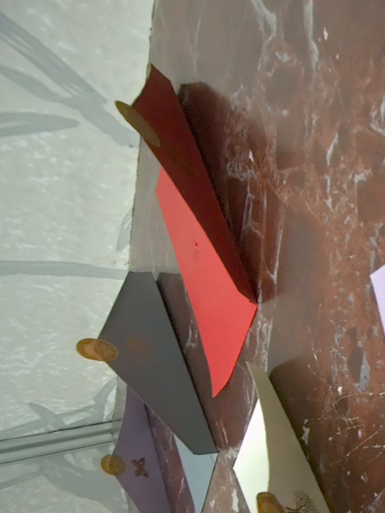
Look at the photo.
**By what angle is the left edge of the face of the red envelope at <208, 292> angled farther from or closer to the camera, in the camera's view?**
Farther by 76 degrees

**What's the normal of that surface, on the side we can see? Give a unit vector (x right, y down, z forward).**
(-0.97, 0.01, -0.22)

